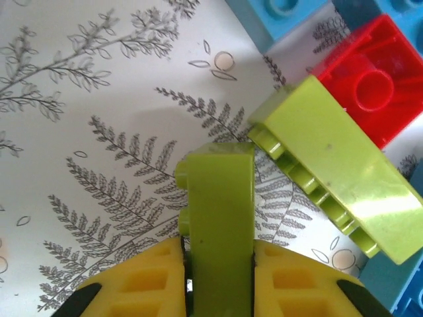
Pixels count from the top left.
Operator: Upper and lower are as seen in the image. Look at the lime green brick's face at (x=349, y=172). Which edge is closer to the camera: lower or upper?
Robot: upper
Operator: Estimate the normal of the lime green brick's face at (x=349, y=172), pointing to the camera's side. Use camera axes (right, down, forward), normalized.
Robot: (0.00, 0.16, -0.99)
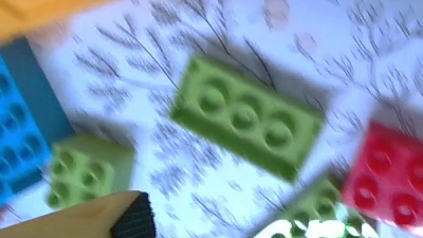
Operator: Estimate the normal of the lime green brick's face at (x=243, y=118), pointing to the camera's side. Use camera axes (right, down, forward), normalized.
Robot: (-0.34, 0.19, -0.92)
